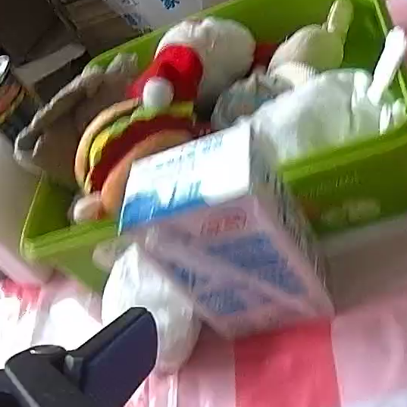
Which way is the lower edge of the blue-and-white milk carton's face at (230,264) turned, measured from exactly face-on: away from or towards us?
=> away
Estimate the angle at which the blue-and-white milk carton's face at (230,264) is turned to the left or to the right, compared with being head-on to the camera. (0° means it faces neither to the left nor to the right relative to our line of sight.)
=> 1 deg left
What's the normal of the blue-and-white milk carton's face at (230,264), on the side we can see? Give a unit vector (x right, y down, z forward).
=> x=-0.04, y=0.73, z=-0.68
